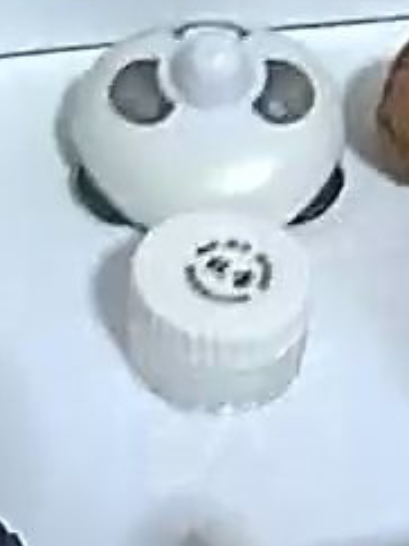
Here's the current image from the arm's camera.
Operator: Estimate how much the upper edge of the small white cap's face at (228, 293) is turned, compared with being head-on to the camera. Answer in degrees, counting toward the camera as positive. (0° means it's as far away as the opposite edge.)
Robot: -42
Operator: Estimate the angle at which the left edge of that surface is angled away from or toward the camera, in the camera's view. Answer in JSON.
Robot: {"direction": "toward", "degrees": 6}
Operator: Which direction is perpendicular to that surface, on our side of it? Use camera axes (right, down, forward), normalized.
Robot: (0.07, -0.67, -0.74)
